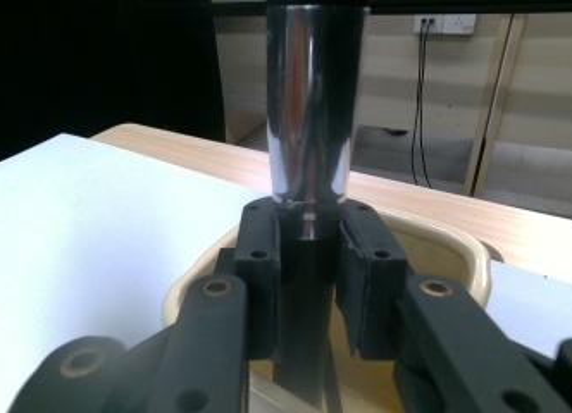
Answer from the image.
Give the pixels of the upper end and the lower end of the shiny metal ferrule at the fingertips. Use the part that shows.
[313, 5] and [307, 238]
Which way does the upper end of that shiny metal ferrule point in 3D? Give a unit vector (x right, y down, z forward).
x=0.00, y=-0.91, z=-0.42
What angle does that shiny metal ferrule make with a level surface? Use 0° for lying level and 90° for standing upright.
78 deg
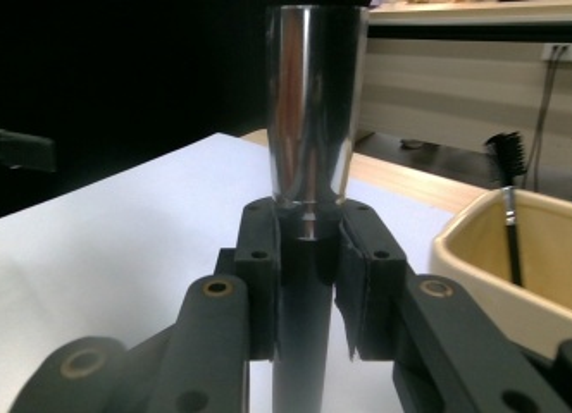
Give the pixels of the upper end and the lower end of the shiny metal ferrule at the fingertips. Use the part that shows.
[306, 4] and [315, 238]
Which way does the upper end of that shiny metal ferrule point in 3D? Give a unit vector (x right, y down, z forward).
x=-0.06, y=-0.94, z=-0.33
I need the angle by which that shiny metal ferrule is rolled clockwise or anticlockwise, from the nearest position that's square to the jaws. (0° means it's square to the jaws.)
anticlockwise by 4 deg
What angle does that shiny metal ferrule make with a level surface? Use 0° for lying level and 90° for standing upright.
77 deg
